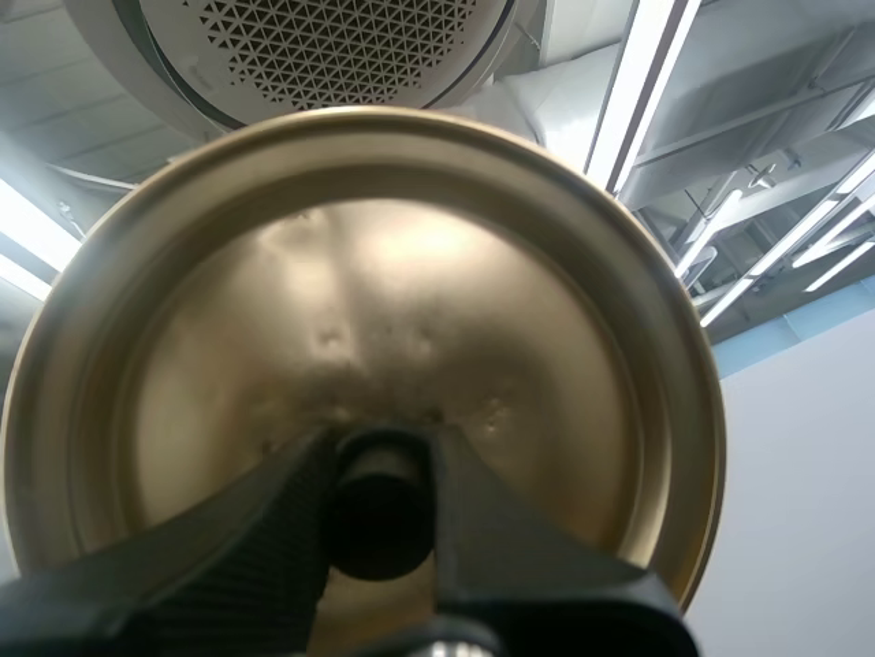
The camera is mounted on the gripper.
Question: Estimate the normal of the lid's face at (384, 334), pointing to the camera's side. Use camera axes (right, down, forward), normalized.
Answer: (-0.02, 0.12, -0.99)

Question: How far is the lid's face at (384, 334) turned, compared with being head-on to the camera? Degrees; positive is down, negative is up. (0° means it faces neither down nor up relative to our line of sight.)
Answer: 8

